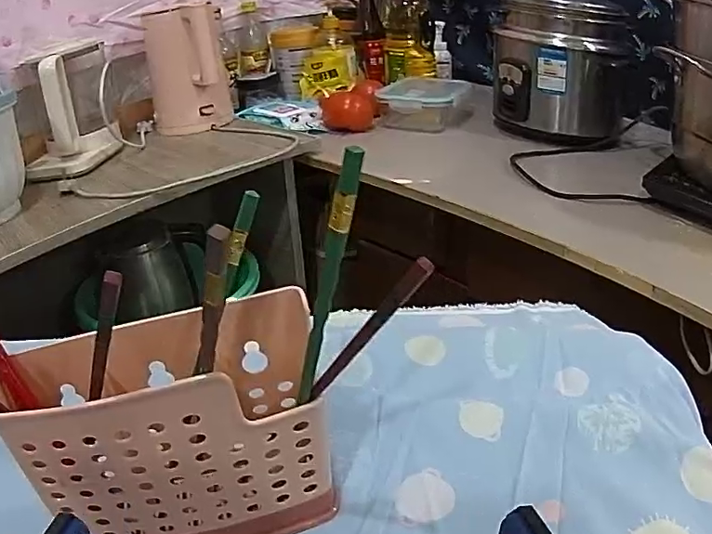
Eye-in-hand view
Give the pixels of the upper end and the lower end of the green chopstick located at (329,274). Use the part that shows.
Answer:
(355,145) and (302,403)
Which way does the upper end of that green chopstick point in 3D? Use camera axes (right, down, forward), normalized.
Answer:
(0.20, -0.85, -0.48)
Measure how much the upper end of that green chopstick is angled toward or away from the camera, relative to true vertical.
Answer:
toward by 1°
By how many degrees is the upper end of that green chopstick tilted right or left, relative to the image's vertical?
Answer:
right by 11°
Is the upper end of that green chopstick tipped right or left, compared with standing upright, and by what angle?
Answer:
right by 16°
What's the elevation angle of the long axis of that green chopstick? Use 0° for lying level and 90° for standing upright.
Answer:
74°
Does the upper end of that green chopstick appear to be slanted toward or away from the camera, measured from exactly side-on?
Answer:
toward
